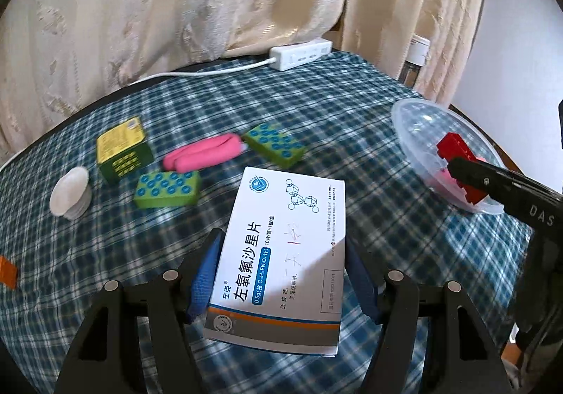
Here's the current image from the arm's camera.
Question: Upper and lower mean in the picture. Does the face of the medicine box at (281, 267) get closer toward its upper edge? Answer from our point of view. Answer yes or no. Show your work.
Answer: Normal (right, down, forward): (0.06, -0.53, -0.85)
Result: no

